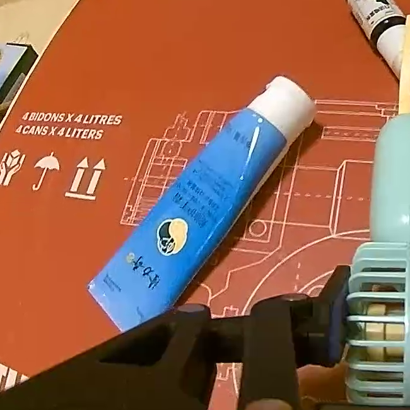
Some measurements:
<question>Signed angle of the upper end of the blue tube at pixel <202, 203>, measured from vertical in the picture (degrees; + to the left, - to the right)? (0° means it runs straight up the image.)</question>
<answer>-39</answer>
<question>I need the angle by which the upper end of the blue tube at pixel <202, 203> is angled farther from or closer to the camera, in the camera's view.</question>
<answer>7 degrees closer to the camera.</answer>
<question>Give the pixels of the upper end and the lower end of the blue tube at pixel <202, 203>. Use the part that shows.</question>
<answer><301, 88> and <111, 322></answer>
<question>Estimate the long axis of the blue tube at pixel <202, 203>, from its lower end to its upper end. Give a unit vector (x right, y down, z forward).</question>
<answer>x=0.64, y=-0.76, z=-0.11</answer>
